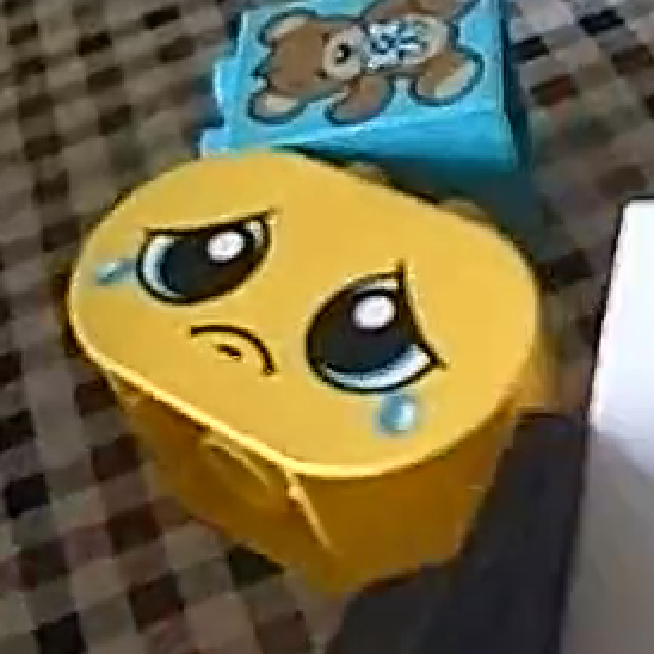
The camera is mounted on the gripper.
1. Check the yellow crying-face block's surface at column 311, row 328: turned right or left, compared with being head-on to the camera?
Left.
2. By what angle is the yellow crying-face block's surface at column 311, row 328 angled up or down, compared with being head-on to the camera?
Up by 42 degrees.
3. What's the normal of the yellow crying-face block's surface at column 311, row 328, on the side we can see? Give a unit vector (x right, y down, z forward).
(-0.27, -0.64, -0.72)
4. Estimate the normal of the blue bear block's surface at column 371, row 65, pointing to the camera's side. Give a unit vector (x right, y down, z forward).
(-0.28, -0.64, -0.71)
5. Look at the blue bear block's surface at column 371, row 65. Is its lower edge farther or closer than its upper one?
Closer.
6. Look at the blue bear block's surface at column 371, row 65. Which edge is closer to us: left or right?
Right.
